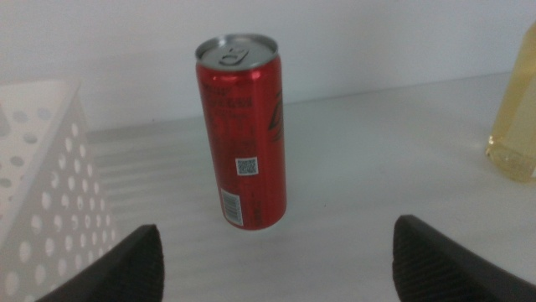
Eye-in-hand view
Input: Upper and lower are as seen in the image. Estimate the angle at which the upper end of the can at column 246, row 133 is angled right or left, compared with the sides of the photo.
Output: Left by 5°.
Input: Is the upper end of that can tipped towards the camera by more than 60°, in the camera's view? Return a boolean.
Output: False
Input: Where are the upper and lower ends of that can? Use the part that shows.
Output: column 237, row 33 and column 255, row 230
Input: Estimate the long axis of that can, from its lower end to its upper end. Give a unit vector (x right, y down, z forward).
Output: [-0.04, -0.79, -0.62]
